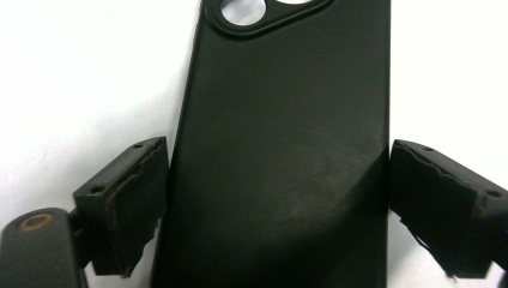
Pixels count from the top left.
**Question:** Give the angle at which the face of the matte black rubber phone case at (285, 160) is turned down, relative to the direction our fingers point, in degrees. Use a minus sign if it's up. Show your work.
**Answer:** Normal (right, down, forward): (0.00, -0.17, -0.98)
Fingers: (0.00, -0.30, 0.95)
Result: -28

